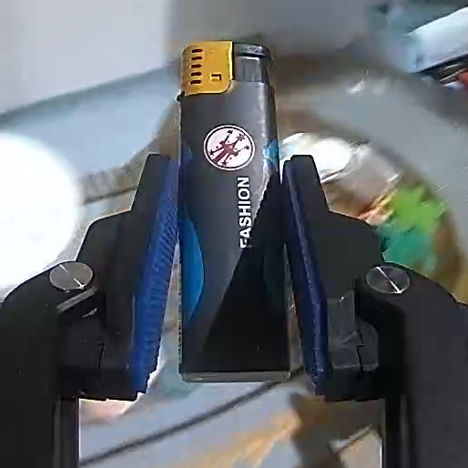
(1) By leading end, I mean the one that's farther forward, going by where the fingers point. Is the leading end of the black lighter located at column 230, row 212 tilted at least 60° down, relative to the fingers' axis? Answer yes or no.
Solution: no
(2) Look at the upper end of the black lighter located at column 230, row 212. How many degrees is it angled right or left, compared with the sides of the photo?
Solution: left by 4°
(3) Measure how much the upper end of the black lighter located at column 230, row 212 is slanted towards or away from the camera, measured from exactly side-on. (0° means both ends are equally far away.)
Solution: away by 17°
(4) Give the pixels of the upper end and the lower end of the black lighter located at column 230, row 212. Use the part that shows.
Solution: column 219, row 41 and column 240, row 380
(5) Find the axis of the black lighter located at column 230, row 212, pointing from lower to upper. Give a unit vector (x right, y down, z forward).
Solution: x=-0.06, y=-0.97, z=0.23
